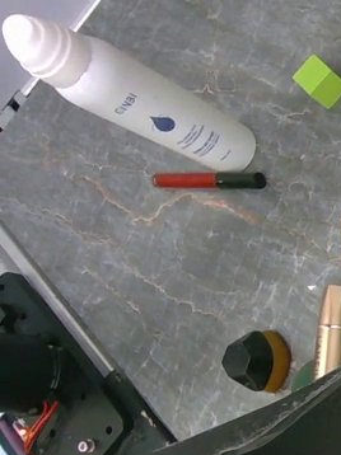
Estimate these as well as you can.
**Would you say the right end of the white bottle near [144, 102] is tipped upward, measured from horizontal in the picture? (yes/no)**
No

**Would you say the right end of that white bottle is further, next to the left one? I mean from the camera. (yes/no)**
Yes

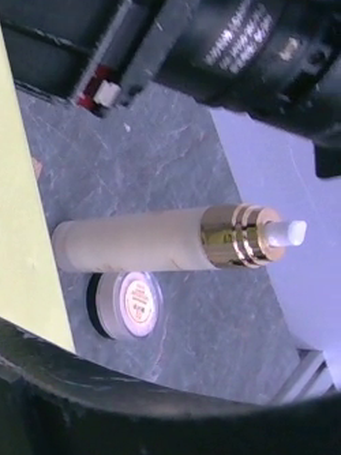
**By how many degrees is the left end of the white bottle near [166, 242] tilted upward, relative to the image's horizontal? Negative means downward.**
-4

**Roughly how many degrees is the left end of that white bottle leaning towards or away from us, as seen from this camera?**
Away by 28°

